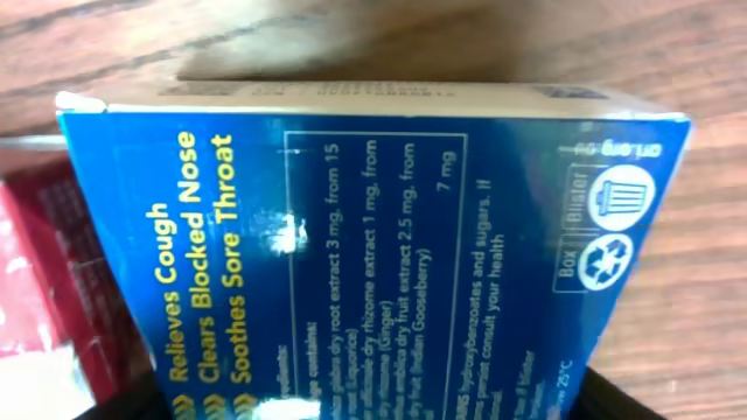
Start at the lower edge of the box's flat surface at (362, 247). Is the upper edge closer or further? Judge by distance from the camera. Closer
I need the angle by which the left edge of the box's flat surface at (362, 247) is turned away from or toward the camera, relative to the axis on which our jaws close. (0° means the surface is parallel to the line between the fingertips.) Toward by 1 degree
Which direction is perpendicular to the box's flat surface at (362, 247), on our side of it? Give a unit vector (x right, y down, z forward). x=0.02, y=0.32, z=-0.95
